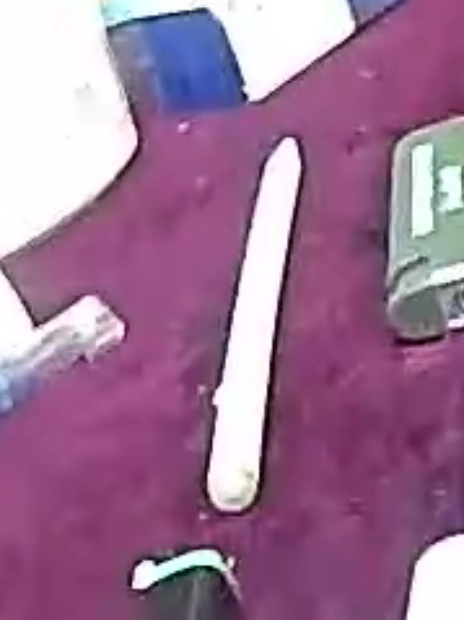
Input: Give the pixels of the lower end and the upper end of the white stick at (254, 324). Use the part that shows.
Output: (227, 514) and (290, 136)
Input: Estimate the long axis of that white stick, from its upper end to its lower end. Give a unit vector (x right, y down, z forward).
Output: (-0.06, 0.47, -0.88)
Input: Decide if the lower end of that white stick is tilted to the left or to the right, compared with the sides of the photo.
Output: to the left
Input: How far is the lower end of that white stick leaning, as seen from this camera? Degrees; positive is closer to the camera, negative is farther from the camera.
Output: 63
